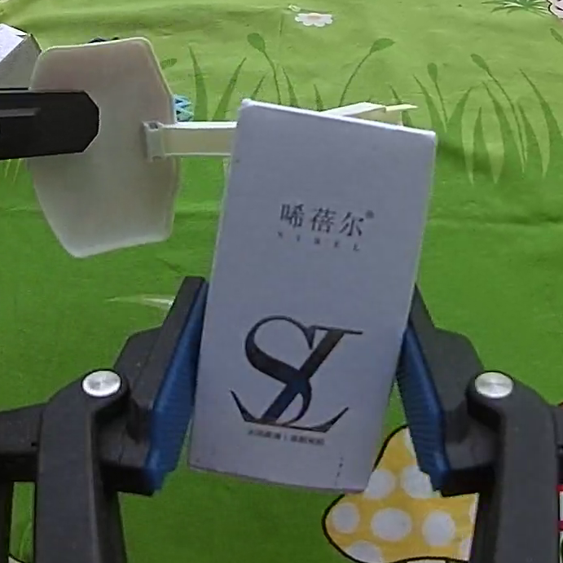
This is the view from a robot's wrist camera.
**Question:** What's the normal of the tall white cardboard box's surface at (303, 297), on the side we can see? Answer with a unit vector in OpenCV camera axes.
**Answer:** x=-0.06, y=0.16, z=-0.98

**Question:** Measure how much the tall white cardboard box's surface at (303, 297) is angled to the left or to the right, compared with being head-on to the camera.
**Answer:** 1° to the left

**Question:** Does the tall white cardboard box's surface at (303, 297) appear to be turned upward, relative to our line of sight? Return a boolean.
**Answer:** False

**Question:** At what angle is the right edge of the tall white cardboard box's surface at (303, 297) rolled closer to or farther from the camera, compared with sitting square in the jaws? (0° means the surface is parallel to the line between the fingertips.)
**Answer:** 2° closer to the camera

